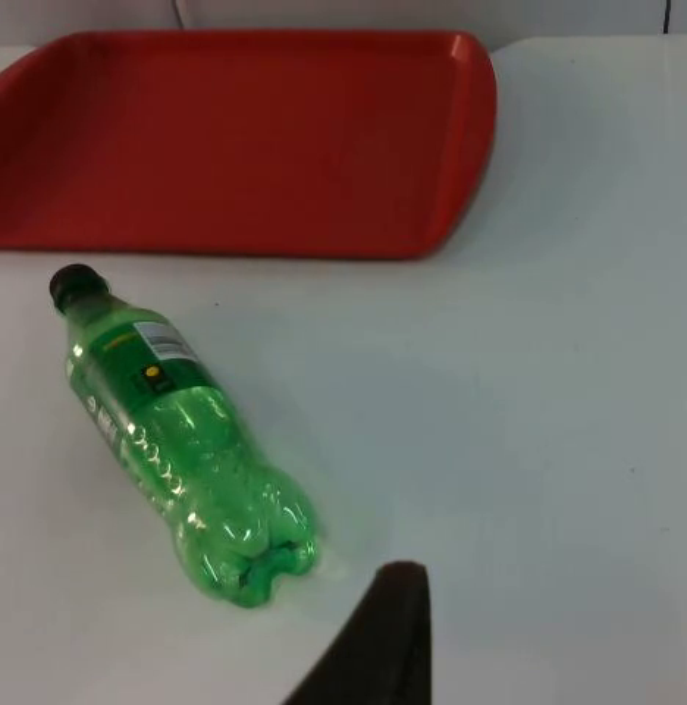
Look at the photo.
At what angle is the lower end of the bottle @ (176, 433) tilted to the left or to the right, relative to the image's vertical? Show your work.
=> Ends: lower (282, 590); upper (64, 268)
Result: 34° right.
